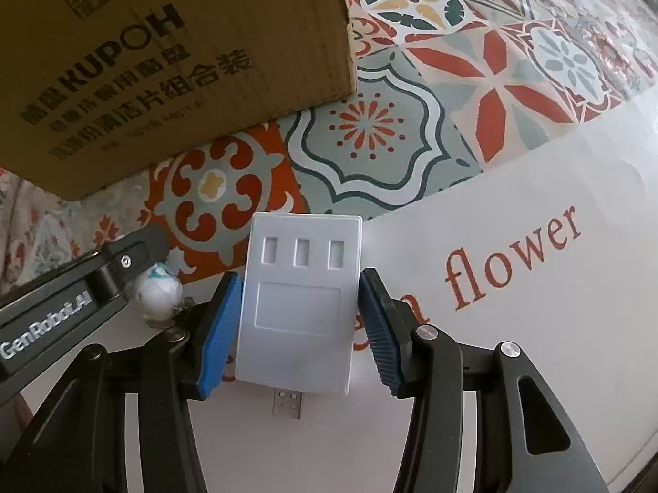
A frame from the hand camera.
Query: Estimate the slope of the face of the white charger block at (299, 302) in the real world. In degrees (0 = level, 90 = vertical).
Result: 5°
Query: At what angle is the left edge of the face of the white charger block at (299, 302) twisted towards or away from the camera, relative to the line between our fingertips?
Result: away from the camera by 9°
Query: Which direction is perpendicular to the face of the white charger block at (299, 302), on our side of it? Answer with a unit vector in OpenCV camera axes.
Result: [-0.06, -0.17, -0.98]
